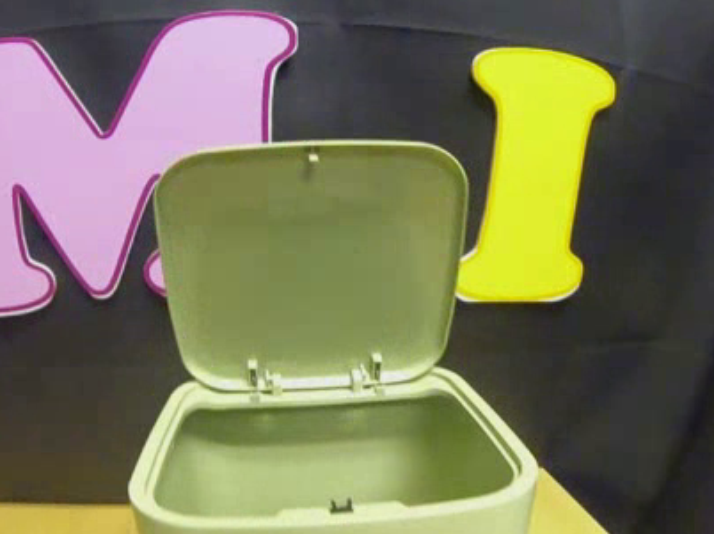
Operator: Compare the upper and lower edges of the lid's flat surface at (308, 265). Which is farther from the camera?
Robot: Lower.
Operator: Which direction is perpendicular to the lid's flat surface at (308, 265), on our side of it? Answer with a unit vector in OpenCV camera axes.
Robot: x=0.18, y=0.27, z=-0.95
